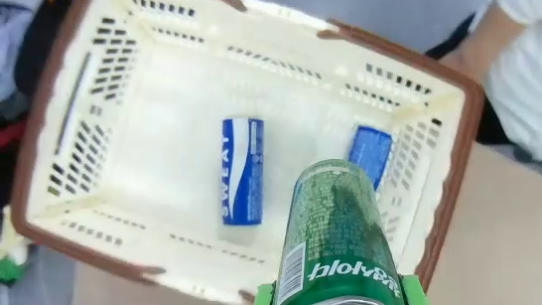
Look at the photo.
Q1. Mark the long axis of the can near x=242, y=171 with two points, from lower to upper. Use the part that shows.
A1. x=242, y=224 and x=244, y=117

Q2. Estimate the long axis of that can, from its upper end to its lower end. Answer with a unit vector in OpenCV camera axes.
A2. (-0.02, 1.00, -0.03)

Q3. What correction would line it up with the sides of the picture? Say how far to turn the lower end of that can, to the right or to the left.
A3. turn it 1 degree right

